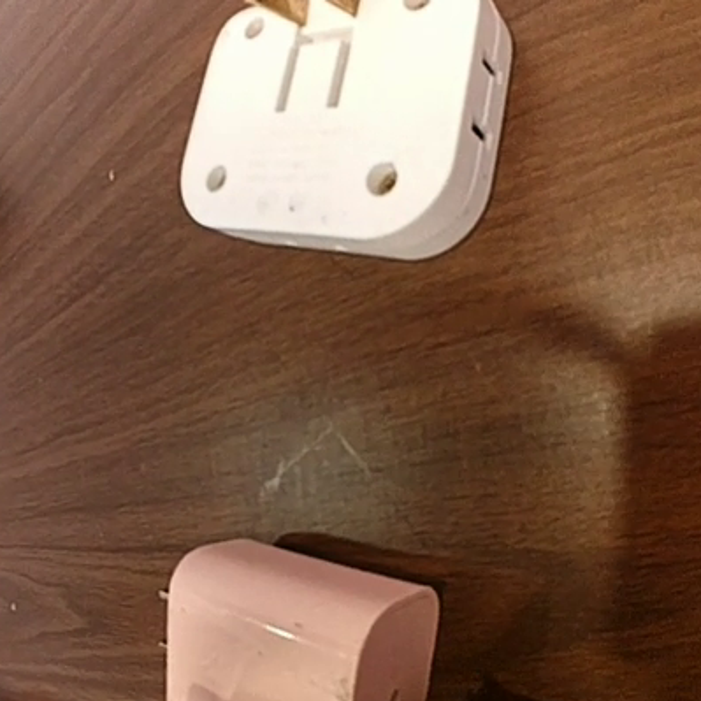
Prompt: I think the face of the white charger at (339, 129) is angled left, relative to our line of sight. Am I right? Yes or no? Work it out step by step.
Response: Normal (right, down, forward): (-0.55, -0.09, -0.83)
Result: Yes.

